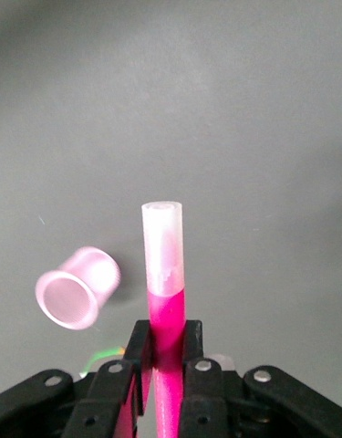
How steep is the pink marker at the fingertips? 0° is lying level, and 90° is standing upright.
9°
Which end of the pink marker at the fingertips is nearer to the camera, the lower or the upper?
the upper end
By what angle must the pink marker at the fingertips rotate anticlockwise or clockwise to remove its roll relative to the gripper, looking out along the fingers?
0°
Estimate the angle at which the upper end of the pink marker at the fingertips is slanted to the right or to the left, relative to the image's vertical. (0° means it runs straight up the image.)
2° to the left
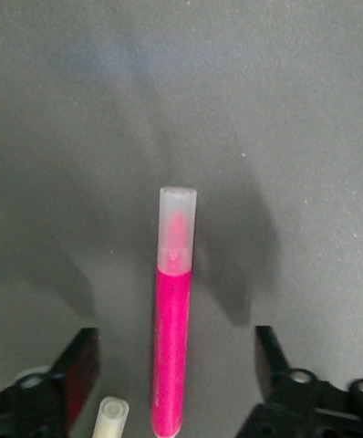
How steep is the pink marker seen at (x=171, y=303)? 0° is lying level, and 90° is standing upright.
3°
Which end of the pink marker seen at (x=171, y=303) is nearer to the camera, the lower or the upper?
the upper end
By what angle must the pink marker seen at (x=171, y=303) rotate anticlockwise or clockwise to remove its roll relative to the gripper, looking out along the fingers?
turn it 5° anticlockwise
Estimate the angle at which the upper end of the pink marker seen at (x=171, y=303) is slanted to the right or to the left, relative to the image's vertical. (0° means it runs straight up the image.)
3° to the right
